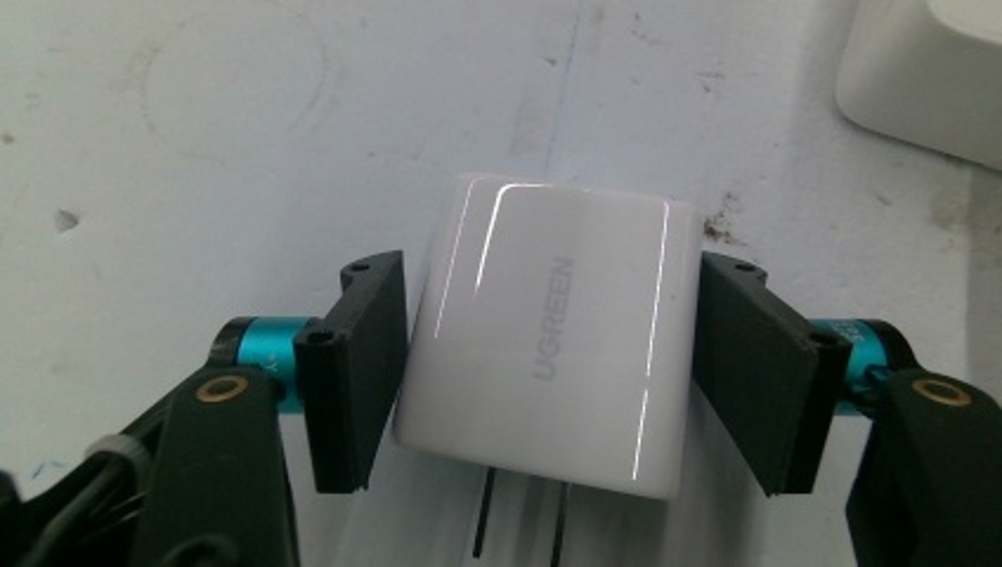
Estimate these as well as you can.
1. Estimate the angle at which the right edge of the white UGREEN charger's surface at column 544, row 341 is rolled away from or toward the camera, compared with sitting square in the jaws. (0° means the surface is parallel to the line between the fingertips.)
3 degrees toward
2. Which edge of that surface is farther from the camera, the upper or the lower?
upper
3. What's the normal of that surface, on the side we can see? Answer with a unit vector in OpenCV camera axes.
[-0.06, -0.26, -0.96]
